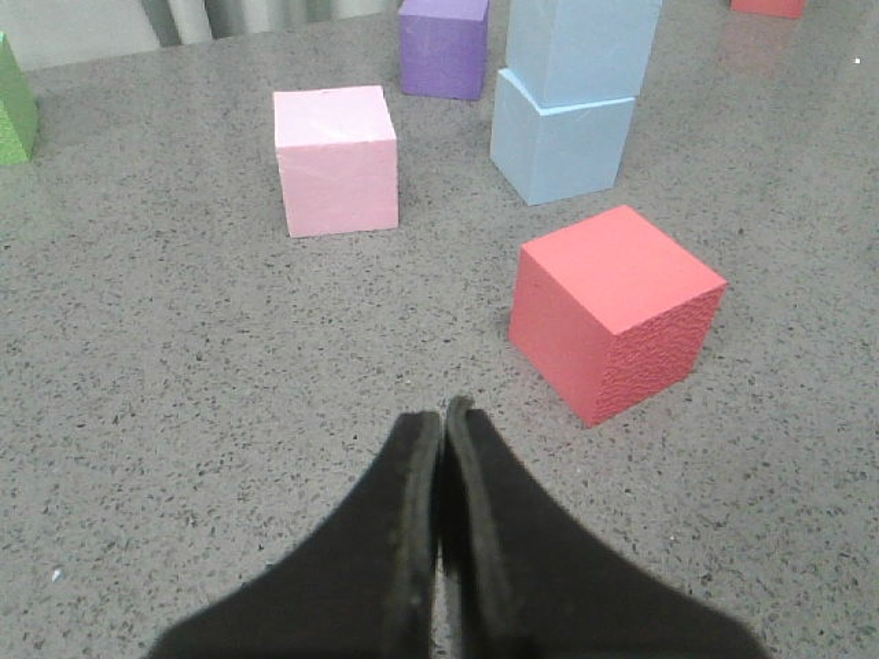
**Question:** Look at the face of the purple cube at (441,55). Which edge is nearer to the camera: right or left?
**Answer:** The right edge.

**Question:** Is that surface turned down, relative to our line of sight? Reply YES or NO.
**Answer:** YES

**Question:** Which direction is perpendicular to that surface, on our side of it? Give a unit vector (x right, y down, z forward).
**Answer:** [-0.17, 0.73, -0.66]

